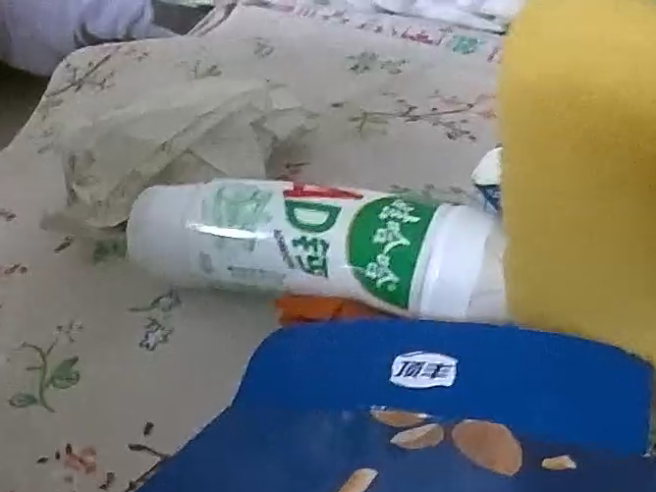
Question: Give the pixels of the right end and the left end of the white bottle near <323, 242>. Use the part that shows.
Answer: <518, 280> and <126, 234>

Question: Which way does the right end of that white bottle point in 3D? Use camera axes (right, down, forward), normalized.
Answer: (0.95, 0.13, -0.30)

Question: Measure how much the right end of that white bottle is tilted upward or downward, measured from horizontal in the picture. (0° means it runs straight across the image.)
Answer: 7° down

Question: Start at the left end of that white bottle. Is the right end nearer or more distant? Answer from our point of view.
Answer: Nearer

